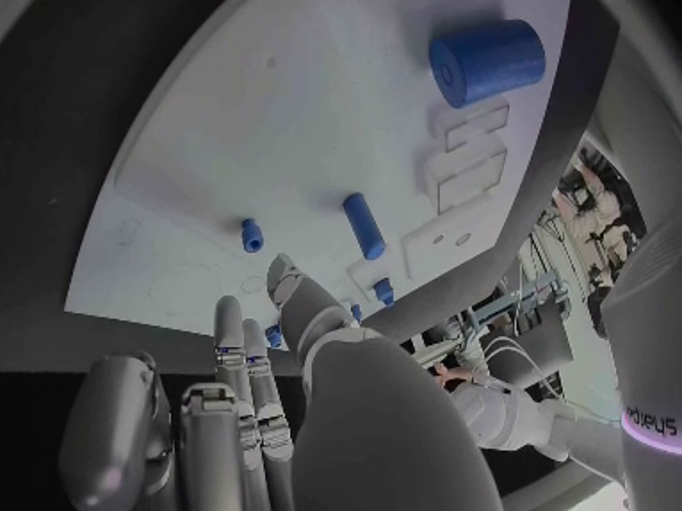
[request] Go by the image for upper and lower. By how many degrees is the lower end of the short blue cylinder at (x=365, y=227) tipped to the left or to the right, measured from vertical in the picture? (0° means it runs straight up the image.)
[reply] right by 24 degrees
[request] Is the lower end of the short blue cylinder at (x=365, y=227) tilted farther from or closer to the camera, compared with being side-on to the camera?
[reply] closer
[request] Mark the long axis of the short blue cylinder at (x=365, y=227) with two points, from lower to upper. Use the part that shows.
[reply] (x=378, y=257) and (x=350, y=196)
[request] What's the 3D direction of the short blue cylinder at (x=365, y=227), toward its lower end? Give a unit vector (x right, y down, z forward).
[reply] (0.36, 0.77, -0.52)
